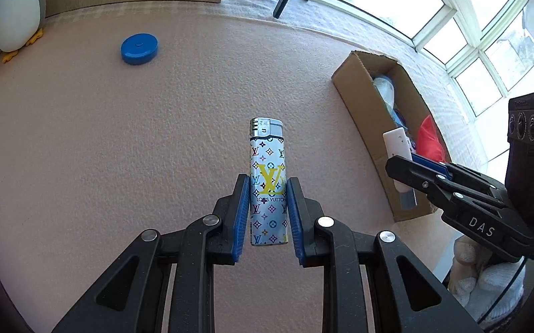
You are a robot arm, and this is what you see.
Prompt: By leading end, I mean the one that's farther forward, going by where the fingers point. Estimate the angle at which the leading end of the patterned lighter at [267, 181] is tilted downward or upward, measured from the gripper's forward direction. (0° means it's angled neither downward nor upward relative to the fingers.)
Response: up by 44 degrees

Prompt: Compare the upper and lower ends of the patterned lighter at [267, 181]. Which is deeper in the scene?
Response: upper

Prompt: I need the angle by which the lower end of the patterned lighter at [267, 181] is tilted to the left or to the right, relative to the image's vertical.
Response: 0 degrees

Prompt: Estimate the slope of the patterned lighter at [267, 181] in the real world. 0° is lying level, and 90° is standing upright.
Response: 0 degrees

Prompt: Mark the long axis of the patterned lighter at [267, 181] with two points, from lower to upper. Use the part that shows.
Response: [267, 245] and [267, 117]

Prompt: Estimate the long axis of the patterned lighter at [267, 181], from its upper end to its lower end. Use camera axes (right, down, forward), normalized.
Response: (0.00, 0.94, -0.33)

